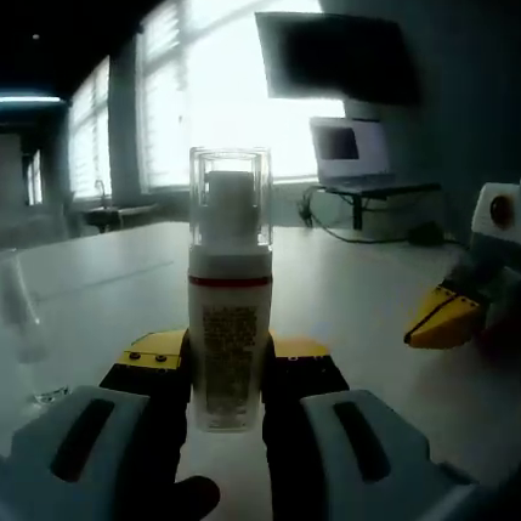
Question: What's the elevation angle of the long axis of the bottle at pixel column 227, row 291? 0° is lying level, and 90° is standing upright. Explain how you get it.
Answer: Ends: upper column 229, row 148; lower column 223, row 431
Axis, lower to upper (right, down, forward): x=0.03, y=-0.98, z=-0.19
Up: x=-0.05, y=-0.96, z=-0.28
Result: 83°

